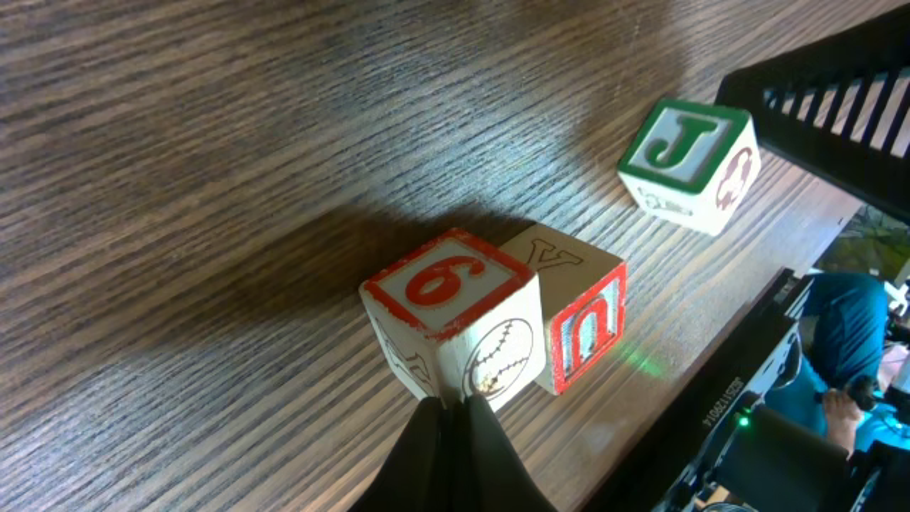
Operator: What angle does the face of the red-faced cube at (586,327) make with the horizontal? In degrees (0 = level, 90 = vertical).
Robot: 2 degrees.
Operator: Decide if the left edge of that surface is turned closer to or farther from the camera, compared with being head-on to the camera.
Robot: Closer.
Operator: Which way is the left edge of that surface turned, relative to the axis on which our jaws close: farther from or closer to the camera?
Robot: Closer.
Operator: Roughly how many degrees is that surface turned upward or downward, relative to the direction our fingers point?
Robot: Down by 3 degrees.
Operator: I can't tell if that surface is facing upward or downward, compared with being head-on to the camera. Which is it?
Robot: Down.
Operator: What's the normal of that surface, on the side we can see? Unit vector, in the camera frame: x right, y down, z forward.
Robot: x=0.60, y=0.39, z=-0.70
